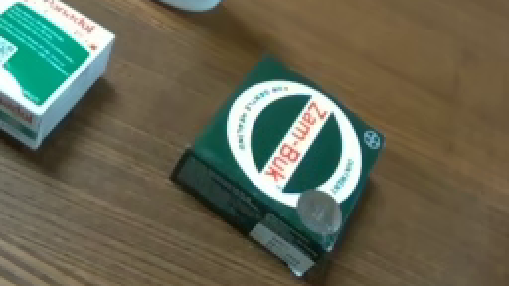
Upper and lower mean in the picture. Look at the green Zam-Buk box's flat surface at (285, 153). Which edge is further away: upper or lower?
Upper.

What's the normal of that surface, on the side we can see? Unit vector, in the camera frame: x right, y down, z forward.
[0.35, -0.48, -0.81]

